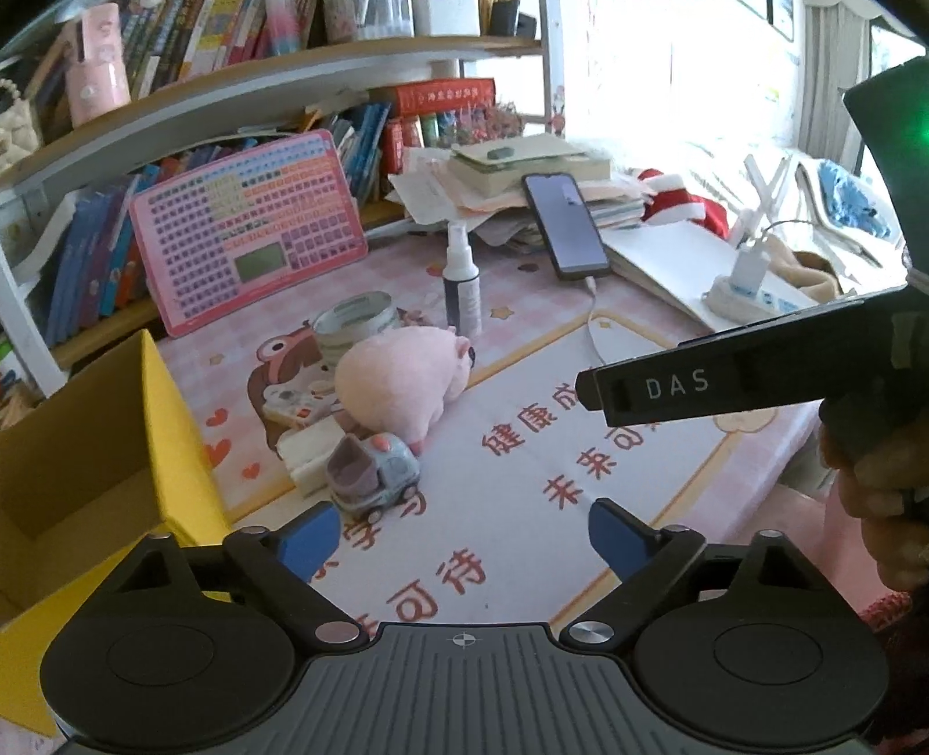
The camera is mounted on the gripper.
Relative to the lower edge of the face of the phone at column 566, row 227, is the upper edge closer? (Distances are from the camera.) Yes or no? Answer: No.
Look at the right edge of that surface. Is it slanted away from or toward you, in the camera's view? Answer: Away.
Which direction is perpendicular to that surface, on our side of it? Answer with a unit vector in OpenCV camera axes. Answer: [0.11, -0.27, -0.96]
